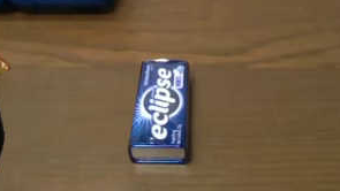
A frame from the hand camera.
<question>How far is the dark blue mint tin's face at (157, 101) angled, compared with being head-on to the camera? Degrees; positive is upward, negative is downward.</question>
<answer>36</answer>
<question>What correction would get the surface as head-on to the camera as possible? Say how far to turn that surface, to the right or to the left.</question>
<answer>Turn it 5 deg right</answer>
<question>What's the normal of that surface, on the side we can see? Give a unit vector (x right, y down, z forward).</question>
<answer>[-0.04, -0.60, -0.80]</answer>
